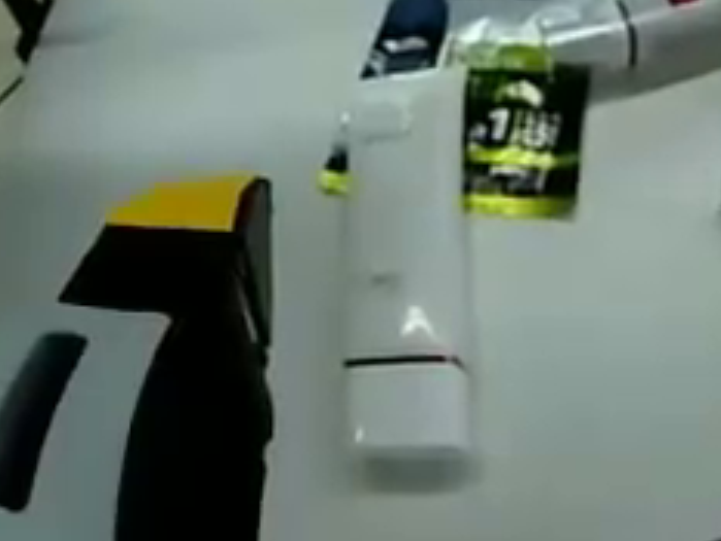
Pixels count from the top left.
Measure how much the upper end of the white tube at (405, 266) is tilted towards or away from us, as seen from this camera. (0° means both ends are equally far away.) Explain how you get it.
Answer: Ends: upper (408, 65); lower (413, 462)
Axis, lower to upper (right, down, forward): [0.06, -0.88, 0.46]
Result: 31° away from us.
